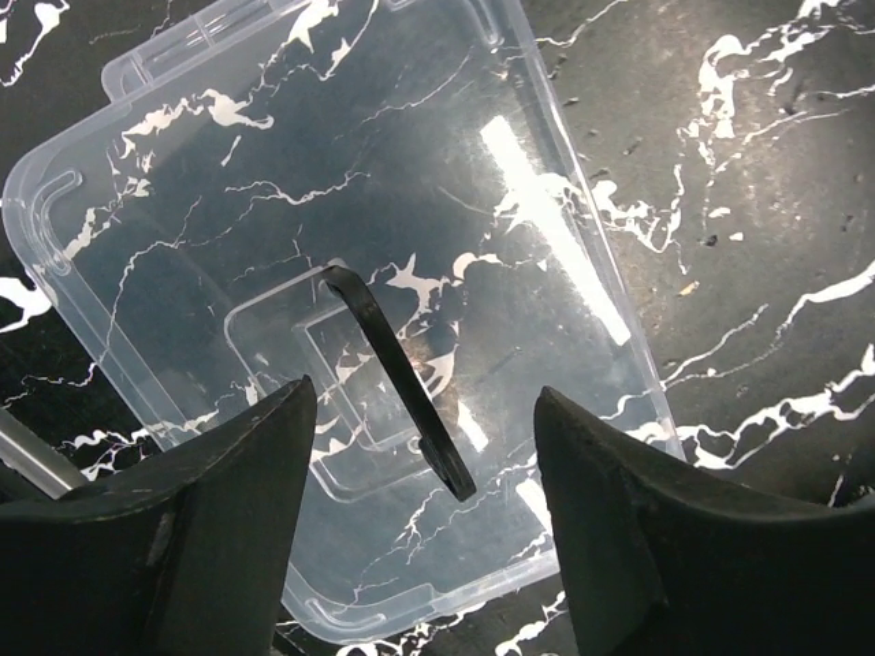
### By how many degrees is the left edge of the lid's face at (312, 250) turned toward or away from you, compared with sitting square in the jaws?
3° toward me

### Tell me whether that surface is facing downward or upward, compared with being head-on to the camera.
downward

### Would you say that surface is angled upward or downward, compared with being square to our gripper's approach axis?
upward

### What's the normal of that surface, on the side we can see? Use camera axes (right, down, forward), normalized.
(0.06, 0.33, -0.94)

